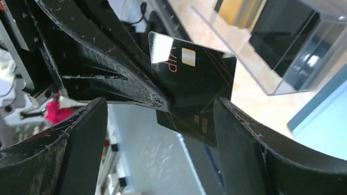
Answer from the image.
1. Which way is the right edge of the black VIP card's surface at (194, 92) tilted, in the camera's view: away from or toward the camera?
Toward the camera
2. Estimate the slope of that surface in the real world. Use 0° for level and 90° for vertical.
47°
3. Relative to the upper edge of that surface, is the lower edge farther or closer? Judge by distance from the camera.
Farther
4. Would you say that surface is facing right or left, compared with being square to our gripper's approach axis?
Left
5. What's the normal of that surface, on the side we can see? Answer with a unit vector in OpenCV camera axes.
[-0.37, 0.62, -0.70]
